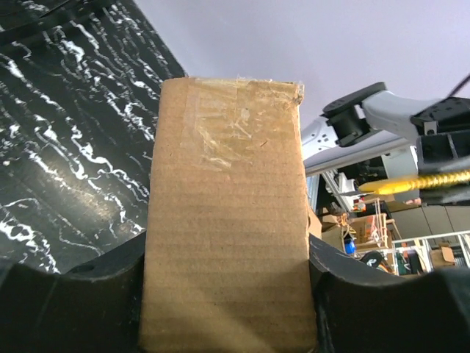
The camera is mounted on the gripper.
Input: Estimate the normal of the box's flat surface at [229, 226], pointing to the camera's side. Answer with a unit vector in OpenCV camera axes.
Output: (0.07, -0.30, -0.95)
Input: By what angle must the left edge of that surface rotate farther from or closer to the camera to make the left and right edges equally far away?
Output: turn it farther from the camera by 3°
